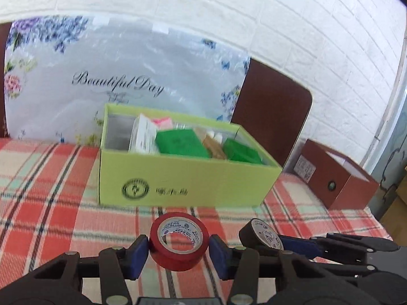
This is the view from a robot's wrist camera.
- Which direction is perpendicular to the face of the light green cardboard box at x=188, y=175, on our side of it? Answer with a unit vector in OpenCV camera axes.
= (0.36, 0.47, -0.81)
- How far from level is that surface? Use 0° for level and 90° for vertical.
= 87°
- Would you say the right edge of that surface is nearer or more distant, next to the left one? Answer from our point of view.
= more distant
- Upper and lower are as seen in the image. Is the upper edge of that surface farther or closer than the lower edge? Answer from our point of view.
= closer
